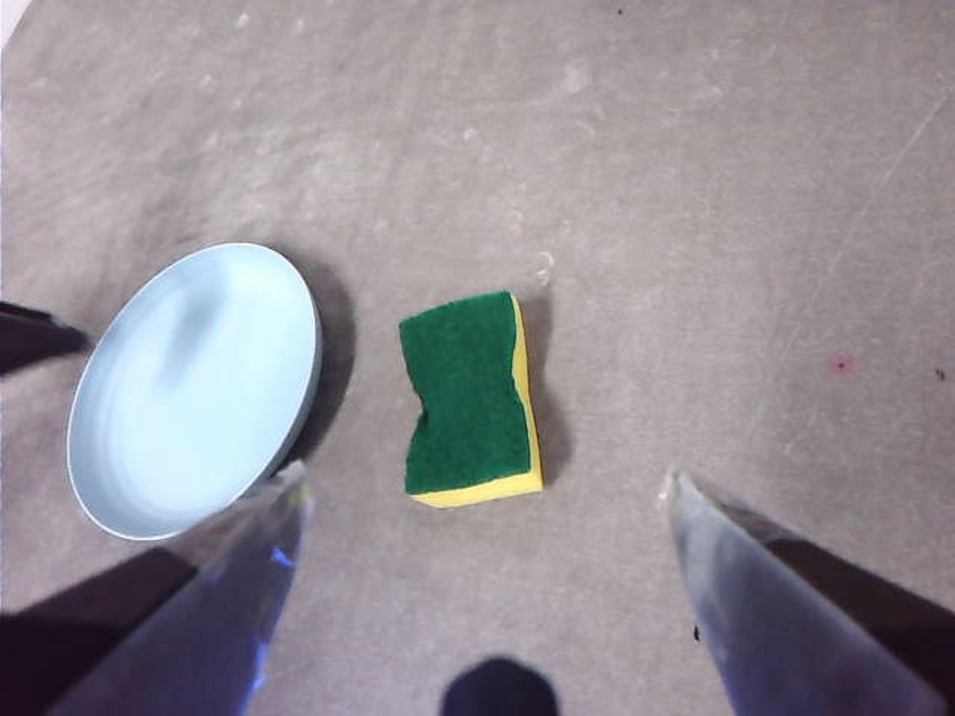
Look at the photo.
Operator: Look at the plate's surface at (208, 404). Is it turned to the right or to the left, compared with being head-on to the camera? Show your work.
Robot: Normal (right, down, forward): [-0.41, -0.37, -0.84]
Result: to the left
